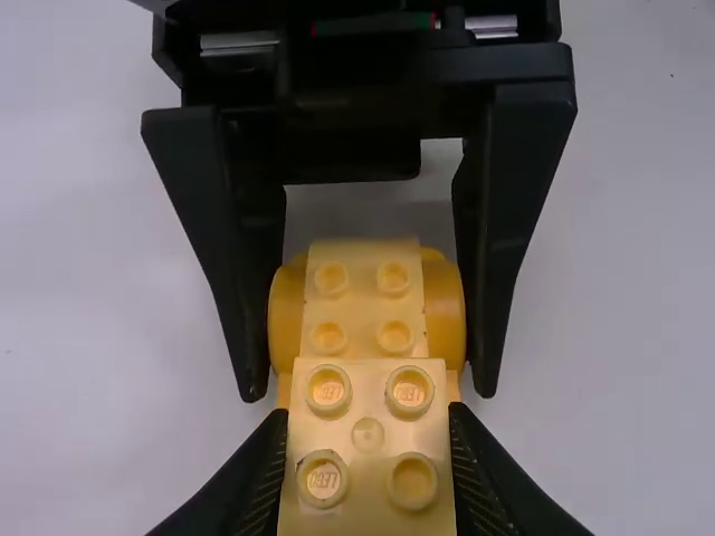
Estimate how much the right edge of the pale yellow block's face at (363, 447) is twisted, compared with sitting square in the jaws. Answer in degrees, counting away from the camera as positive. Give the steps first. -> Normal (right, down, forward): [-0.08, -0.54, -0.84]
Line between the fingertips: [1.00, -0.01, -0.03]
Result: -3
